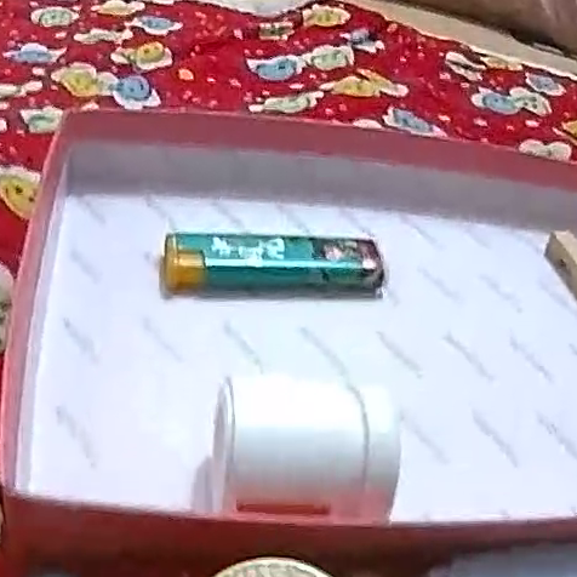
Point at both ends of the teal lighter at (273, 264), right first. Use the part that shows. (385, 268) and (161, 263)
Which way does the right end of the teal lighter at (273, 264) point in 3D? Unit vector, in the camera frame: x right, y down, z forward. x=0.97, y=0.01, z=0.25
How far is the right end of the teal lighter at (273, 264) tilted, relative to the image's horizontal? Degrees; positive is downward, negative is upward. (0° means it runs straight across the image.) 1
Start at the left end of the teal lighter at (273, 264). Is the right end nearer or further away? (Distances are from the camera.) Further away.
